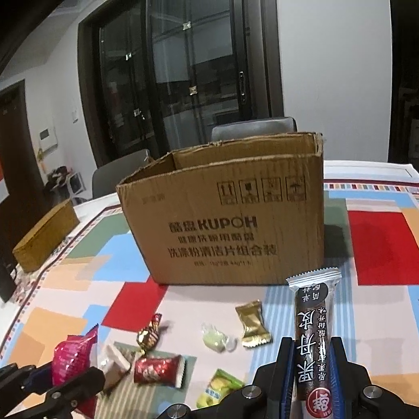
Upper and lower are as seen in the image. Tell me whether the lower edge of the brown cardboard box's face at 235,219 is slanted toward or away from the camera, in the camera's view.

away from the camera

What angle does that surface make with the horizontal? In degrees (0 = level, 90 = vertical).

89°

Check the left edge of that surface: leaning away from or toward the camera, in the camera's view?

away from the camera

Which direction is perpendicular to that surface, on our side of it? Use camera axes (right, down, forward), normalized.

(-0.36, 0.46, -0.81)

